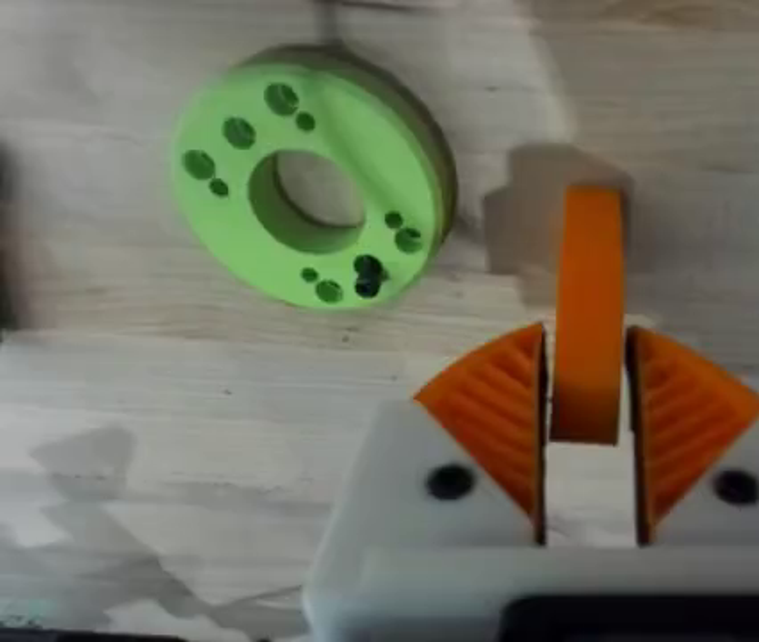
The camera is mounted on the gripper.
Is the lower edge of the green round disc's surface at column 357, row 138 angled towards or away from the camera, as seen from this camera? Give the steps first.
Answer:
Normal (right, down, forward): [-0.25, 0.57, -0.78]
Result: away
